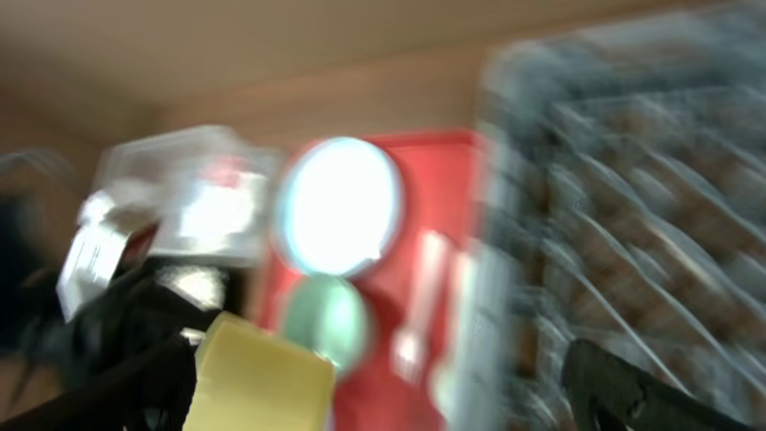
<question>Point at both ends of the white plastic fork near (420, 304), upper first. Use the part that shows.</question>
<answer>(438, 232) and (401, 381)</answer>
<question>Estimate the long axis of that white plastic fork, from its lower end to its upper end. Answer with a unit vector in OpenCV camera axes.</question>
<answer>(0.26, -0.96, 0.13)</answer>
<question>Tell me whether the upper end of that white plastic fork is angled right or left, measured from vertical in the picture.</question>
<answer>Right.</answer>
